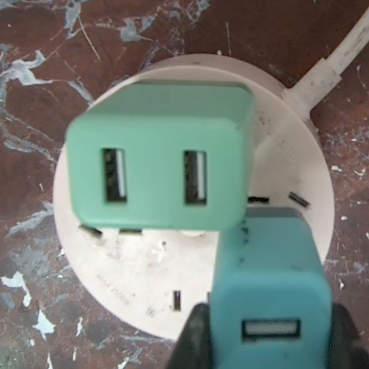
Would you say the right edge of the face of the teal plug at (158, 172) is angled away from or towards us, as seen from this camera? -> towards
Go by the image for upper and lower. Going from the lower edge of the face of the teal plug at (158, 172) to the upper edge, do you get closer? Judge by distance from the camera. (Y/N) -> Y
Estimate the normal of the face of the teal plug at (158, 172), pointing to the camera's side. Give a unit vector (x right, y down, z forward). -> [-0.21, 0.41, -0.89]
